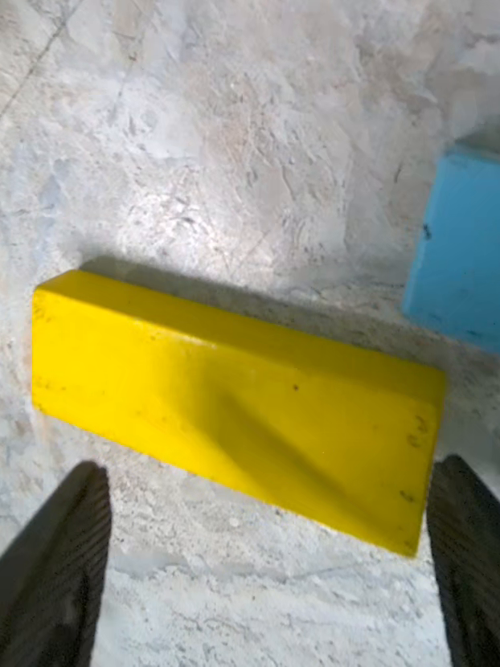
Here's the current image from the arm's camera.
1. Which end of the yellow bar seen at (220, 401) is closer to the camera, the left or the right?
right
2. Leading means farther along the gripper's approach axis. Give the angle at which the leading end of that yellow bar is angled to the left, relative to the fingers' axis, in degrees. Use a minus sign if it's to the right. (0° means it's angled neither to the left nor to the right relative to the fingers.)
69
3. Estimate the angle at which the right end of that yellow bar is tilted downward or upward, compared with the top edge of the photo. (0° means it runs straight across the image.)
20° down
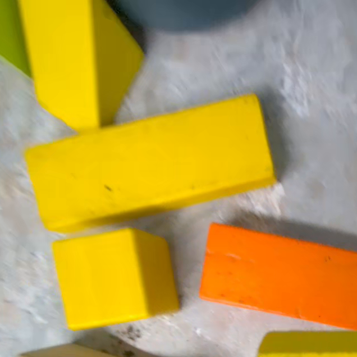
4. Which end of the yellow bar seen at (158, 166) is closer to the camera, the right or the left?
right
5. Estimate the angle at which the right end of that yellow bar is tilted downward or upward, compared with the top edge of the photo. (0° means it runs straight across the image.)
15° up
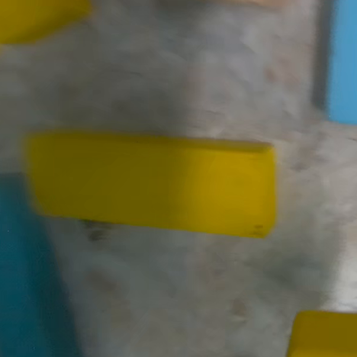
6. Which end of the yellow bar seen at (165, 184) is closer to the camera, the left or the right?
right
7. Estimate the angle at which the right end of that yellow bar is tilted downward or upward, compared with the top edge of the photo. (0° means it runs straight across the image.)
6° down
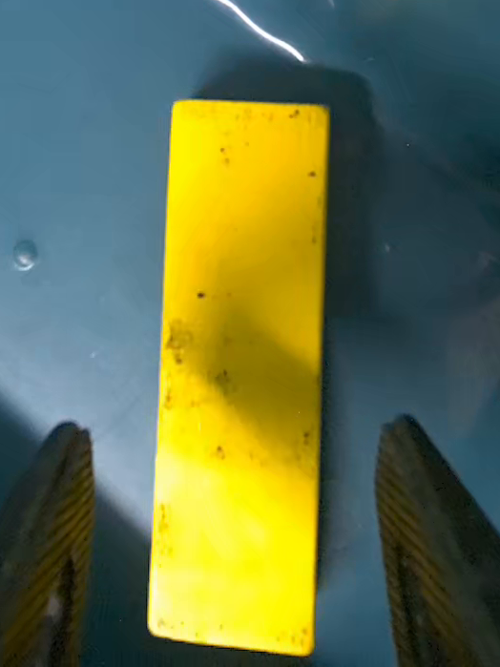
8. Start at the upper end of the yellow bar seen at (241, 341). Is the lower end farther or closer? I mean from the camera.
farther
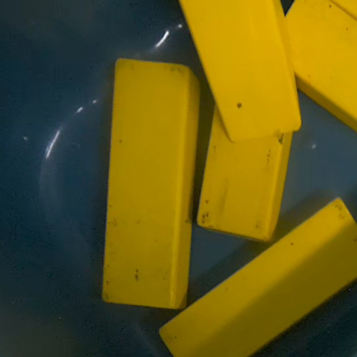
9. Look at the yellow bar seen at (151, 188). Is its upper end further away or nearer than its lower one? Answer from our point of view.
further away
